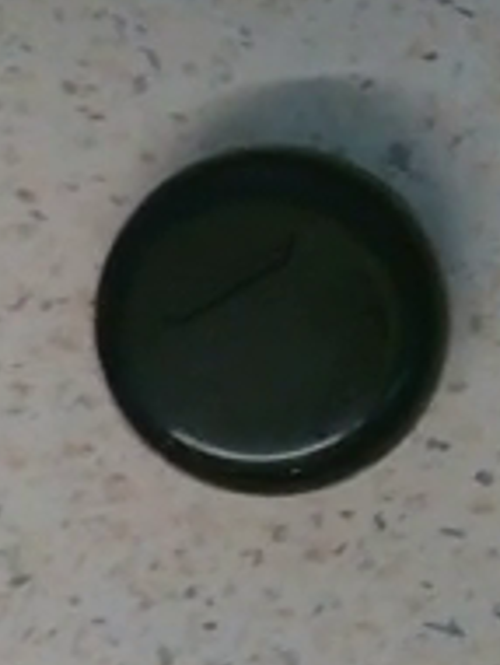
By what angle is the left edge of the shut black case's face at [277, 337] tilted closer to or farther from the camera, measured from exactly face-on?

9° farther from the camera

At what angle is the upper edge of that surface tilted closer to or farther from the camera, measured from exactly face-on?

3° closer to the camera

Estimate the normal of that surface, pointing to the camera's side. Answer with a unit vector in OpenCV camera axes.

[-0.18, 0.04, -0.98]

